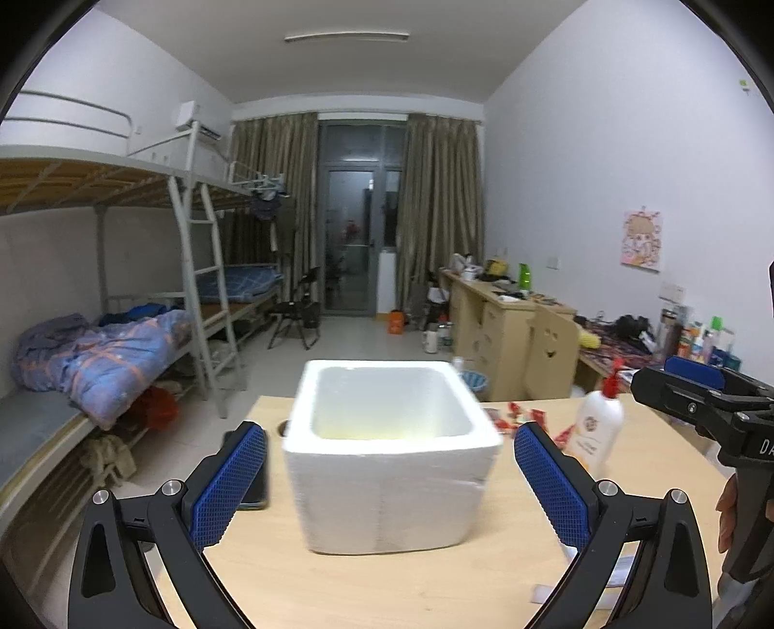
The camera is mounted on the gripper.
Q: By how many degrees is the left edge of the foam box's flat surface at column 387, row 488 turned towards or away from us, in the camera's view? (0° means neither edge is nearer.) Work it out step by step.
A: Normal (right, down, forward): [0.11, 0.26, -0.96]
Result: towards by 10 deg
